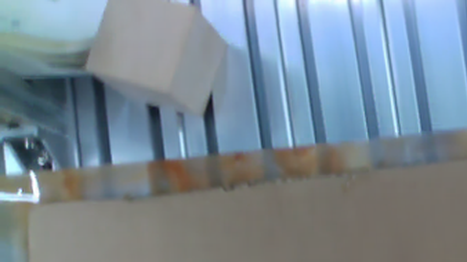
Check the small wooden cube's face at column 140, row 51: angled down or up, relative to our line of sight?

Up

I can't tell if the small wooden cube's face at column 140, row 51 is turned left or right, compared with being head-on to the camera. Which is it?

Left

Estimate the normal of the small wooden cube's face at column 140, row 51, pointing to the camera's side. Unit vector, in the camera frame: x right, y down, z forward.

x=-0.30, y=-0.22, z=-0.93

